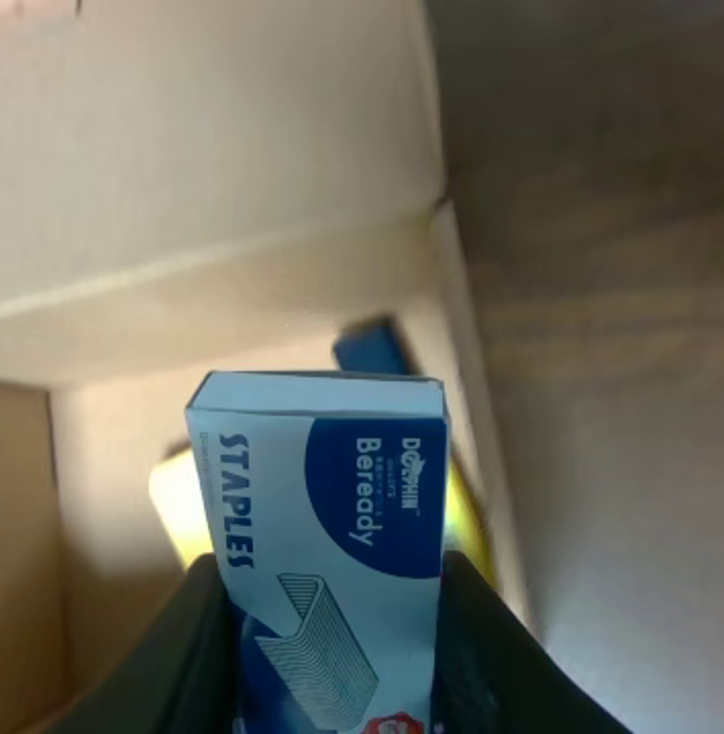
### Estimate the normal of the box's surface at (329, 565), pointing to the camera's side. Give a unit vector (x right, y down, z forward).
x=0.01, y=0.33, z=-0.94

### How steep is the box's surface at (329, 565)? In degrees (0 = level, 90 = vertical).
30 degrees

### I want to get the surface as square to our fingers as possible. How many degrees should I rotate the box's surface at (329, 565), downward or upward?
turn it 5 degrees downward

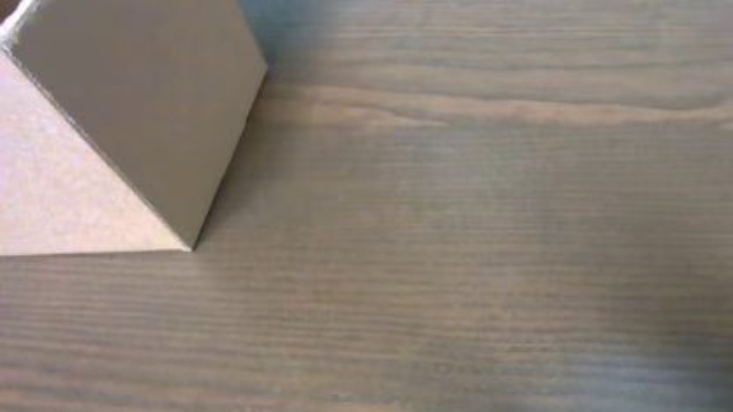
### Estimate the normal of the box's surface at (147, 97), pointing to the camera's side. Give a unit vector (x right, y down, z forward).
x=0.96, y=-0.04, z=-0.29

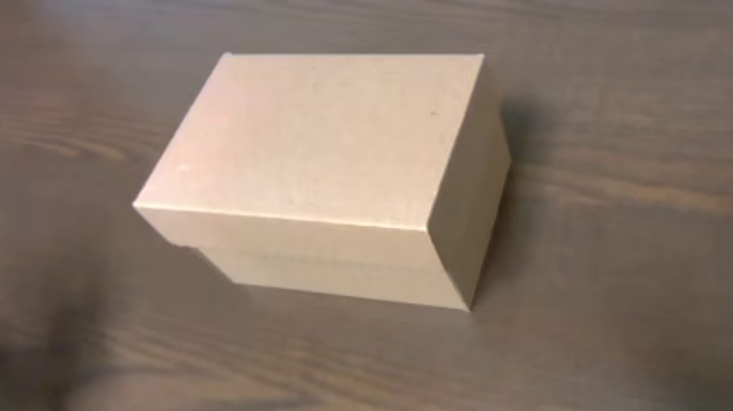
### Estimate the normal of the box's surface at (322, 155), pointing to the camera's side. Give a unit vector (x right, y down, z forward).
x=-0.37, y=-0.60, z=-0.71

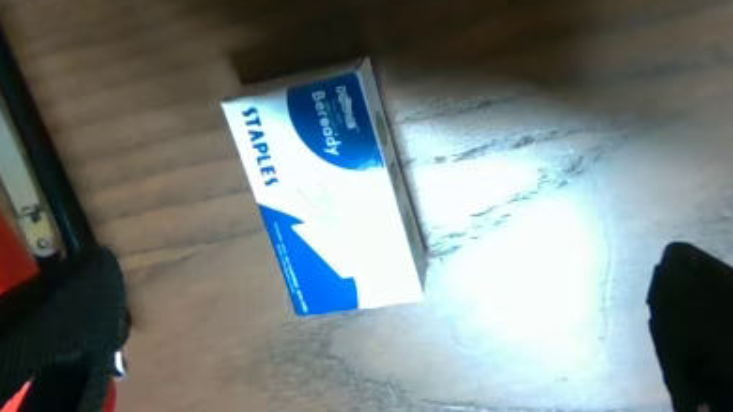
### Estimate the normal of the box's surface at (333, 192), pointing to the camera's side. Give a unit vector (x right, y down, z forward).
x=-0.15, y=0.44, z=-0.88

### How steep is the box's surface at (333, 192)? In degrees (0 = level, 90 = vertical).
1 degree

